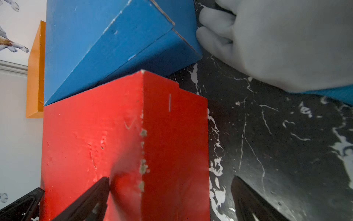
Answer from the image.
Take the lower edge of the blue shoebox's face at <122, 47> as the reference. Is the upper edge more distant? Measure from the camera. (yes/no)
No
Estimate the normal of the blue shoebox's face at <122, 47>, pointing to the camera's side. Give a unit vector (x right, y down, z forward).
[0.15, 0.98, -0.15]
